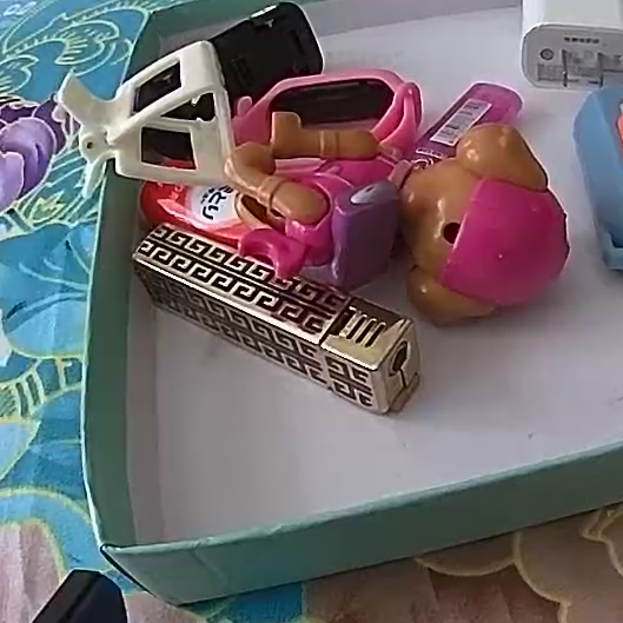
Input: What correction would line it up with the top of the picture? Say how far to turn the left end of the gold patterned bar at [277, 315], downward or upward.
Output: Turn it down by 25 deg
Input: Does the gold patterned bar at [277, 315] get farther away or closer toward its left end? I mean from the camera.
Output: Farther away
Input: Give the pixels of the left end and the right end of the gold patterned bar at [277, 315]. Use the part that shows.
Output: [135, 250] and [418, 380]
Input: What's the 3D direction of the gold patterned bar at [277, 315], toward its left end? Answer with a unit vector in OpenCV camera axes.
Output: (-0.80, -0.35, 0.49)
